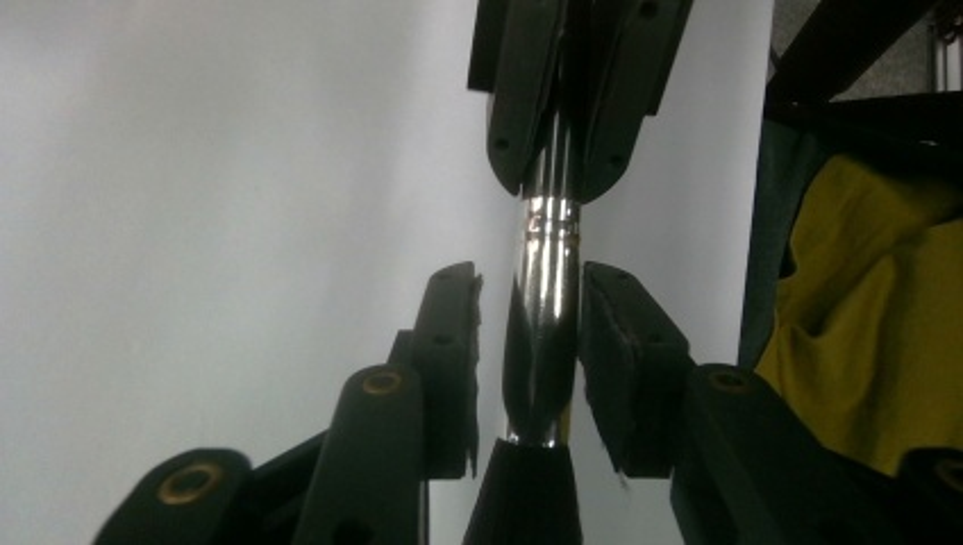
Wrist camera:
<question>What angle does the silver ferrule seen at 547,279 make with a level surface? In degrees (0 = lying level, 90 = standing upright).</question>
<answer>9 degrees</answer>
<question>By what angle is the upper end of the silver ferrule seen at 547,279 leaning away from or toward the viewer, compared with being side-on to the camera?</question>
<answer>4 degrees away from the viewer</answer>
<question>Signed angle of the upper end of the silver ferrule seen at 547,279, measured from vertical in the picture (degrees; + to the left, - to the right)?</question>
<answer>-4</answer>
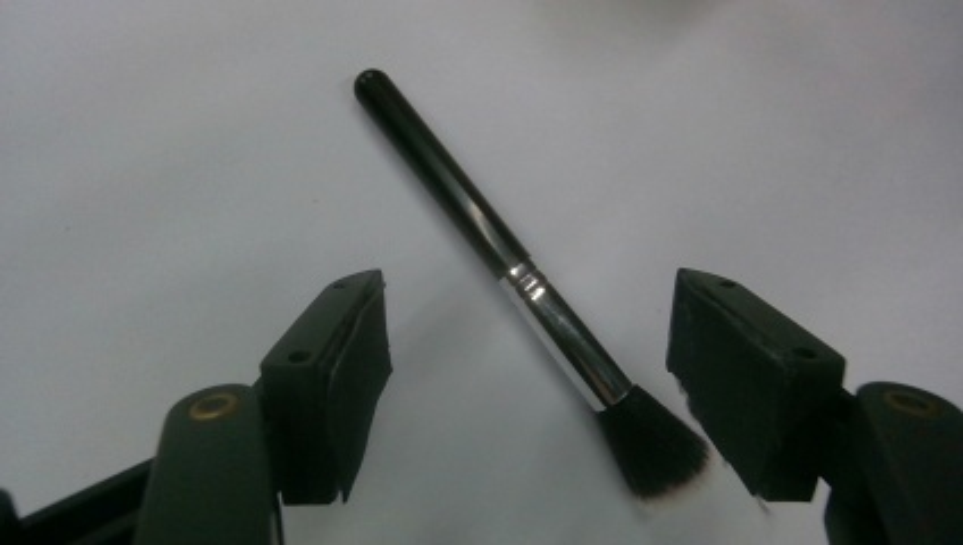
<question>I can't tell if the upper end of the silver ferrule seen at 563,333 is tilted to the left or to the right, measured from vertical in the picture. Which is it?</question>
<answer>to the left</answer>
